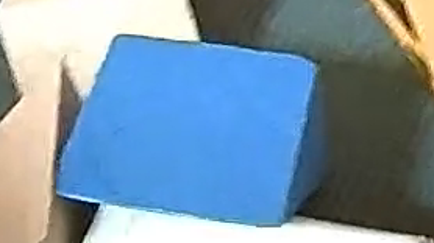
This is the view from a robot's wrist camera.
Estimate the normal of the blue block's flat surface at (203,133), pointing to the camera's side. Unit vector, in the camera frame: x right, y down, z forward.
(-0.16, -0.49, -0.85)
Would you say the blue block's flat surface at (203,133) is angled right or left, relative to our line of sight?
Left.
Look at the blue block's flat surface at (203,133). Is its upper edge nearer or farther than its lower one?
Farther.
